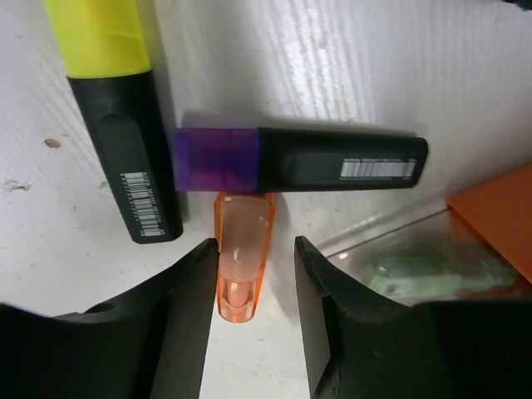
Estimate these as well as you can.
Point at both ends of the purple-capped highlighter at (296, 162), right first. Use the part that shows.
(427, 164) and (173, 160)
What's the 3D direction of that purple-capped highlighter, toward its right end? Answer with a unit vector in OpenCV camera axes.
x=0.99, y=0.00, z=0.16
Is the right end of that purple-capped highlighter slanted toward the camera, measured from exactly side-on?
No.
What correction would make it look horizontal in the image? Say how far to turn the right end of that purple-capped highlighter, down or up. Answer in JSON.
{"turn": "up", "degrees": 1}
